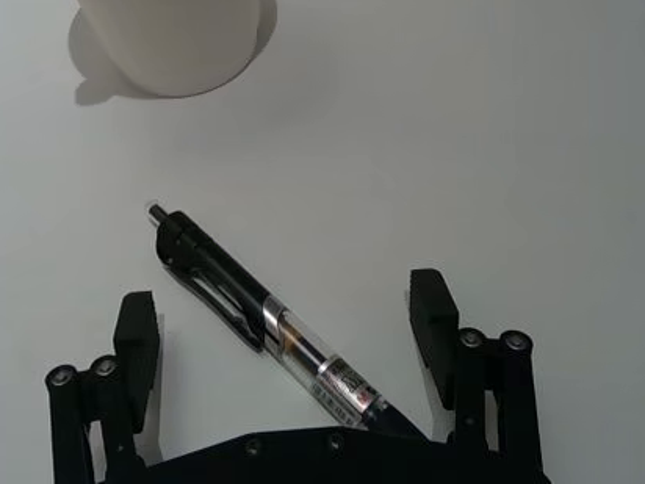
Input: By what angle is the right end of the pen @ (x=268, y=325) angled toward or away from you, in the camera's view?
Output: toward me by 16°
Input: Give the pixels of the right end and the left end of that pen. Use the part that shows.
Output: (x=409, y=454) and (x=144, y=211)
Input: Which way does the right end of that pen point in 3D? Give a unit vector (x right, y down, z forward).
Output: [0.76, 0.59, -0.26]
